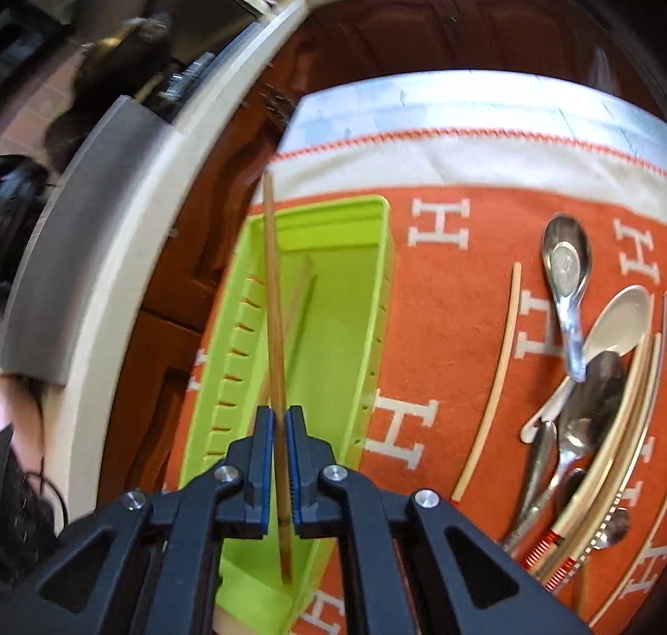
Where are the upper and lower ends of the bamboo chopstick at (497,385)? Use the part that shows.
(517,261) and (454,502)

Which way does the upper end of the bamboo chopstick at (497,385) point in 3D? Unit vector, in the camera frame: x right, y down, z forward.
(0.32, -0.92, 0.21)

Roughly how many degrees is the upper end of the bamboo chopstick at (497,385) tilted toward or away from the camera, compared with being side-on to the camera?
10° away.

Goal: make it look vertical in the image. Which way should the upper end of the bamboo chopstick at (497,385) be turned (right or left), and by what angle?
Turn it 15° left.

